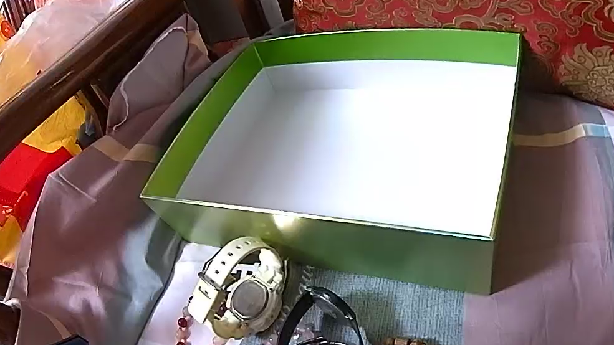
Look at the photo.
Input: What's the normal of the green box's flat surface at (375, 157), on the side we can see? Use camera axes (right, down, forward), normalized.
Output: [-0.38, -0.63, -0.68]
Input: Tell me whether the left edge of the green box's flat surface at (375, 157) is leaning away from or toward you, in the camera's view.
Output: Away
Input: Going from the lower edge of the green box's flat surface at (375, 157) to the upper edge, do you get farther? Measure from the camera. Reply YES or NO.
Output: YES
